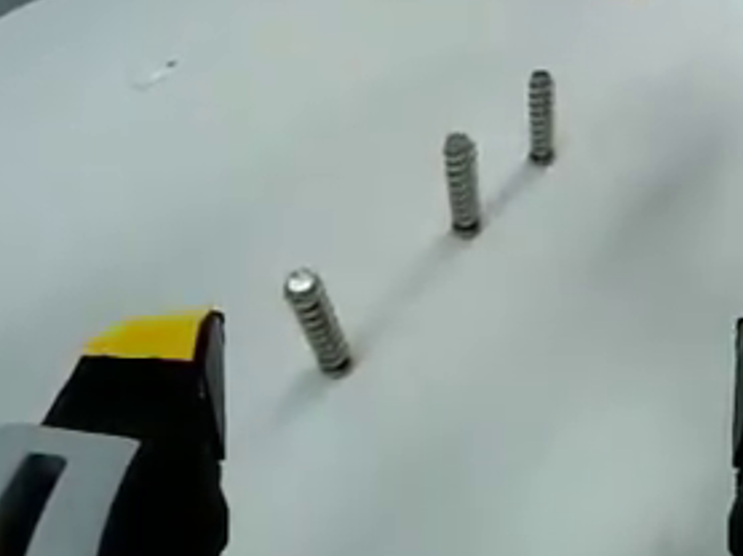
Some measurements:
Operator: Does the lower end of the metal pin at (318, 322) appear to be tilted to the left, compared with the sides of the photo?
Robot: Nope
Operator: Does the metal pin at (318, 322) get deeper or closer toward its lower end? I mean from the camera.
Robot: Deeper
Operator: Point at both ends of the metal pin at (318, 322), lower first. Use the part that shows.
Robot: (341, 372) and (296, 270)
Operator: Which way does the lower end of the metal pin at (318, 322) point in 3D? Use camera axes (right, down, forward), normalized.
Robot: x=0.19, y=0.66, z=0.72
